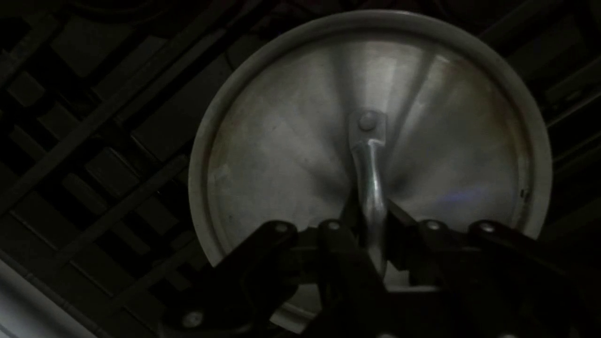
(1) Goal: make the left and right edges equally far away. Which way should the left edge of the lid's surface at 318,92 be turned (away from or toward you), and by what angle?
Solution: Turn it toward me by 3 deg.
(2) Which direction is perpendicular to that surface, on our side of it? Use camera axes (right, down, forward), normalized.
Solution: [-0.10, 0.18, -0.98]
